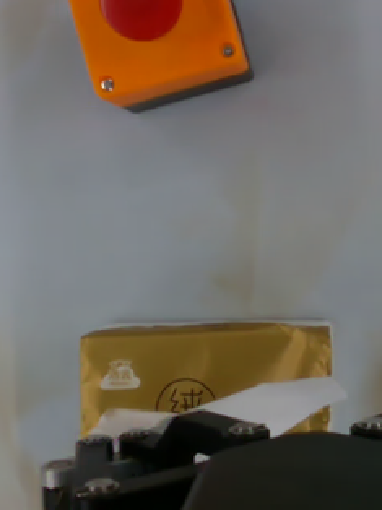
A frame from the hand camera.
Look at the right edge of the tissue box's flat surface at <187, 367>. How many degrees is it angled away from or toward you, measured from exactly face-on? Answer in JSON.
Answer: {"direction": "toward", "degrees": 7}
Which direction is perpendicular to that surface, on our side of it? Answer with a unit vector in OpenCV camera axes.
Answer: x=-0.11, y=-0.05, z=-0.99
